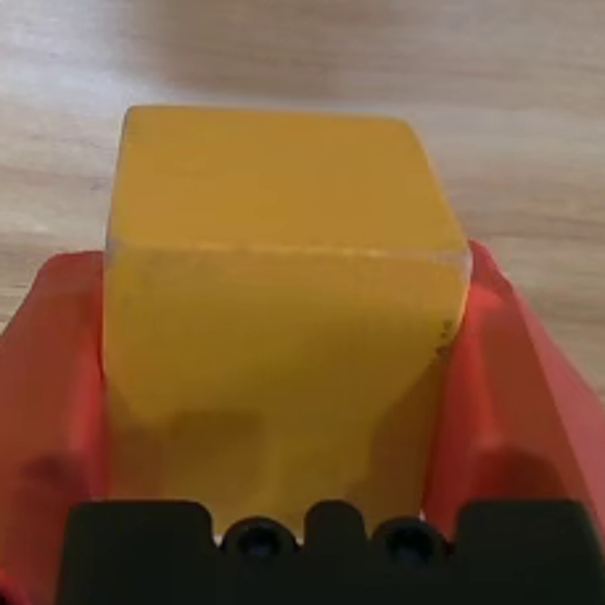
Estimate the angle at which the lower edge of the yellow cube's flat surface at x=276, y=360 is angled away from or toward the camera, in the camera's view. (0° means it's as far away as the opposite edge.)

35° away.

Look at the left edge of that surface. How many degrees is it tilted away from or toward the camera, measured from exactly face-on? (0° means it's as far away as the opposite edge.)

6° toward.

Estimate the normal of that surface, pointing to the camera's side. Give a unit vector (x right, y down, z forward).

x=0.11, y=0.52, z=-0.85

